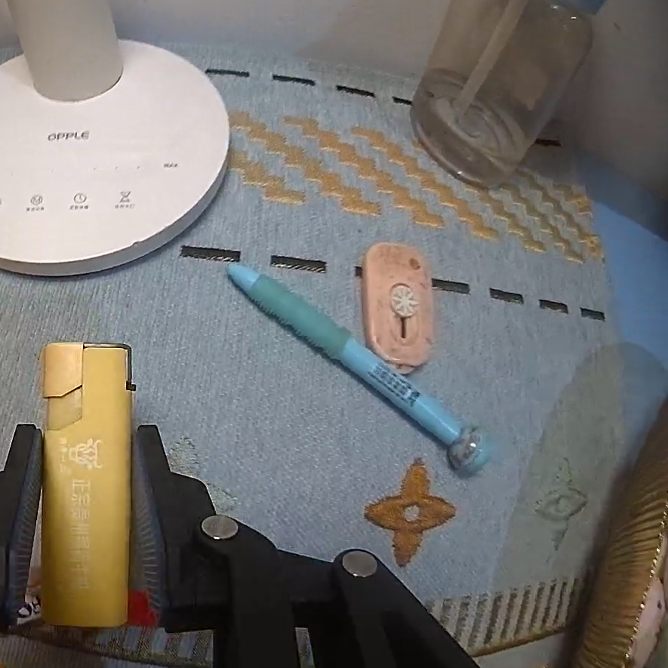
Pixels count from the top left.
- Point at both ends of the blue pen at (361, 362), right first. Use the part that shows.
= (484, 464) and (228, 267)
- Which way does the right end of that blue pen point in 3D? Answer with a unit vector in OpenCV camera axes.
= (0.82, 0.57, 0.04)
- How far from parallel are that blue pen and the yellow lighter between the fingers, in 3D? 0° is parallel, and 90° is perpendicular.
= 50°.
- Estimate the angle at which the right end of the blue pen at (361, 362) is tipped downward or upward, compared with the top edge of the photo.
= 37° downward.
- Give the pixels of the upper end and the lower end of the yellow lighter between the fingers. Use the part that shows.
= (91, 343) and (84, 629)
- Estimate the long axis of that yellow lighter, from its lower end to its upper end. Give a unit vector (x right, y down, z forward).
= (-0.14, -0.95, 0.27)
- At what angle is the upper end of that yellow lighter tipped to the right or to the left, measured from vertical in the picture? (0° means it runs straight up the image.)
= 1° to the right.
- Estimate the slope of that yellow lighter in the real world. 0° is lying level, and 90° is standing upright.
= 2°.
